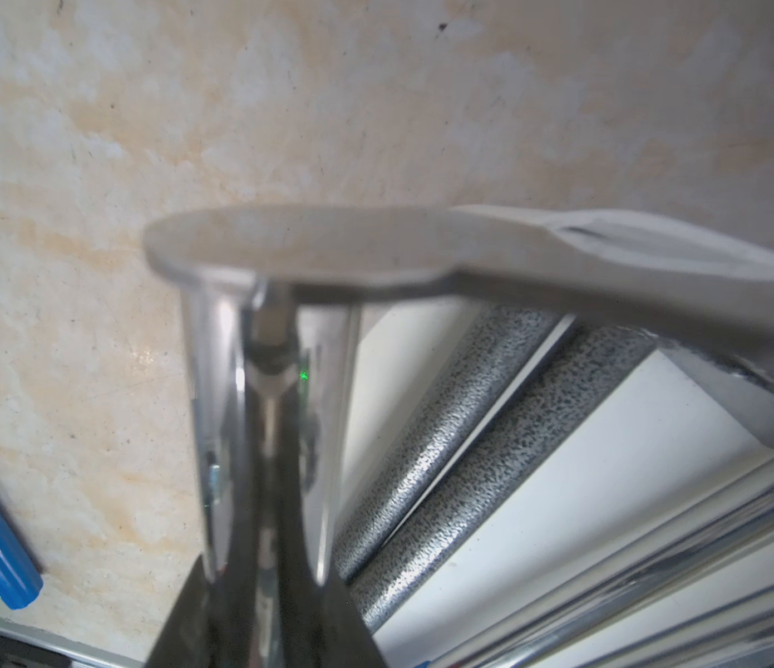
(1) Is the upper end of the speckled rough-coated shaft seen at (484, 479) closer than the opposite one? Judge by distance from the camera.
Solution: Yes
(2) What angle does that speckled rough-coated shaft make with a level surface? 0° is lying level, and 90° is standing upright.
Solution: 3 degrees
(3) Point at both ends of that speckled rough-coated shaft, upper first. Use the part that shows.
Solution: (628, 326) and (359, 613)
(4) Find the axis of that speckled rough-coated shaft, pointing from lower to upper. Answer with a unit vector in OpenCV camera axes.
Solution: (0.52, -0.82, -0.23)
